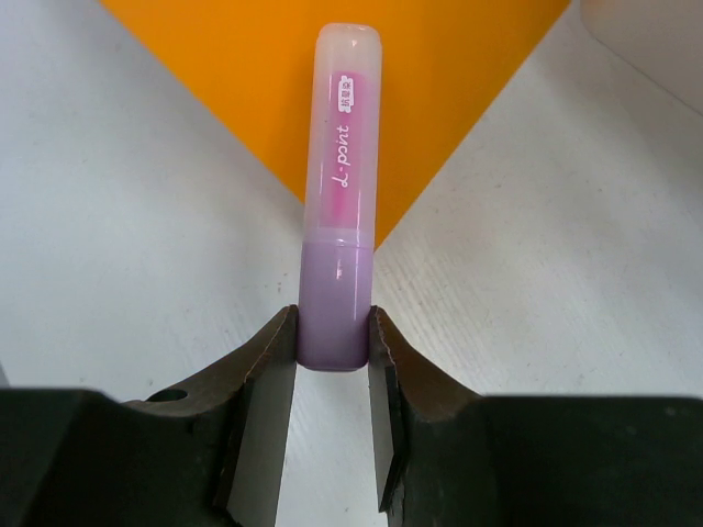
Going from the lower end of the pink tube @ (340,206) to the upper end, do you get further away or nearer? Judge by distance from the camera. Further away.
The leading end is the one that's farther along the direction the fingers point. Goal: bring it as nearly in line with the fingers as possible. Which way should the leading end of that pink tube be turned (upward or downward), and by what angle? Turn it 34 degrees downward.
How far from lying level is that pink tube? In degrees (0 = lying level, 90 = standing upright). 1 degree.
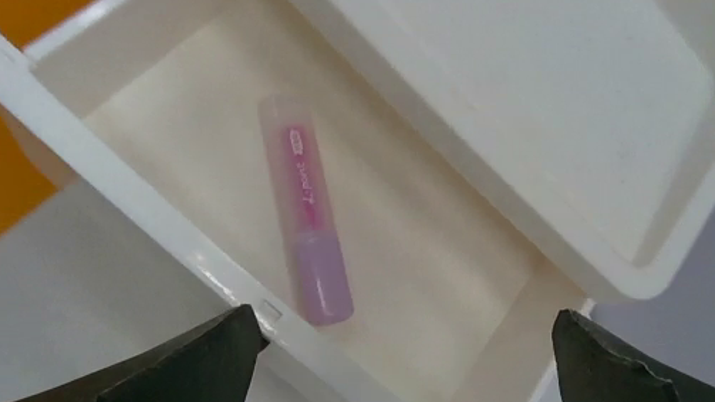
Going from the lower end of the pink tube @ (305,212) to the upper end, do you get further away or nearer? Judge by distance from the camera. Further away.
